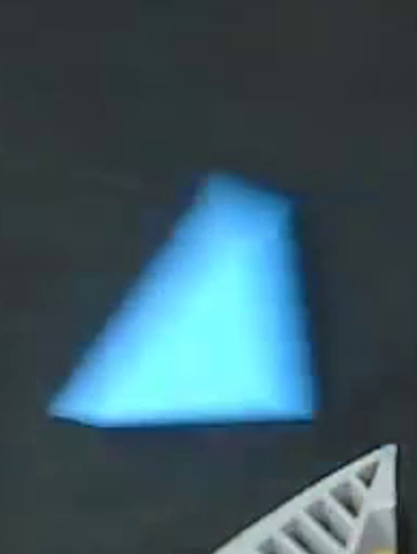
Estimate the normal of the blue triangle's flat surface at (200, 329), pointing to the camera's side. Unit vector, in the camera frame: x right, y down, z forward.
[-0.24, 0.17, -0.96]
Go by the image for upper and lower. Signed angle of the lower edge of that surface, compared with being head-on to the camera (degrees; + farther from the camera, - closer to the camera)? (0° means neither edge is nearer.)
13
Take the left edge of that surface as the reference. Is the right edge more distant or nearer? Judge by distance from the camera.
Nearer
